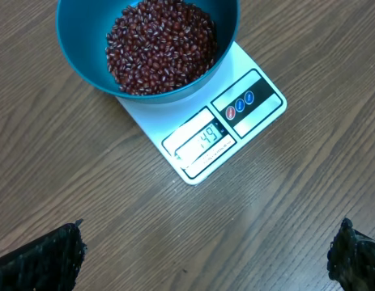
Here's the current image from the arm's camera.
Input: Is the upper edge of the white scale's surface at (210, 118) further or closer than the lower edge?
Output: Further
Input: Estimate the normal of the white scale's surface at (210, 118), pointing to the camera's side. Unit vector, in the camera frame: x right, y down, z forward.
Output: (-0.04, -0.12, -0.99)
